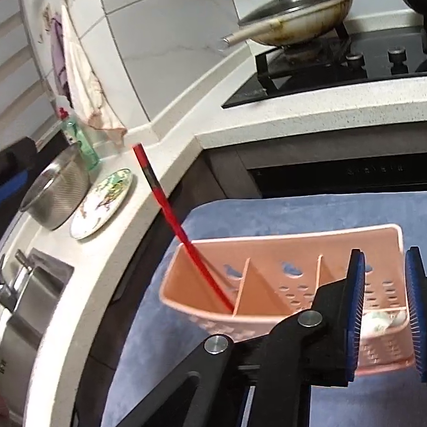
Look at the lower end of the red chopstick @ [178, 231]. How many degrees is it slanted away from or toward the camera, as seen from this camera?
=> 11° away from the camera
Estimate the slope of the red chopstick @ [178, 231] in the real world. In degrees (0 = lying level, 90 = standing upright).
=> 66°
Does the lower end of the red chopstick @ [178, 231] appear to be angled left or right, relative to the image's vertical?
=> right
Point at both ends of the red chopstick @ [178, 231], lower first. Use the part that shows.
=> [233, 311] and [136, 144]
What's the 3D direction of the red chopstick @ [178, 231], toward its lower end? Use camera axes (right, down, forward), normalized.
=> [0.49, 0.85, 0.19]
